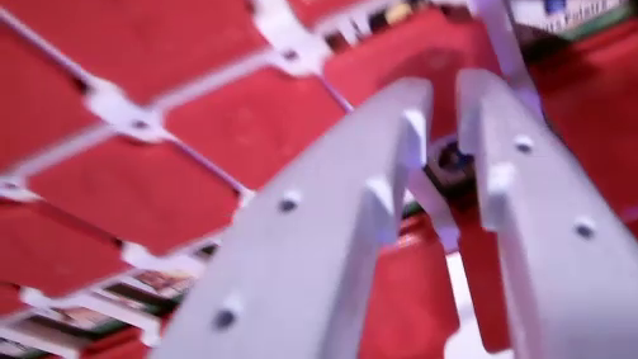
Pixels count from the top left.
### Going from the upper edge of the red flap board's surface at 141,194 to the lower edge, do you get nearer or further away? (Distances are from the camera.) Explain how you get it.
Normal (right, down, forward): x=0.06, y=0.81, z=-0.58
Result: Further away.

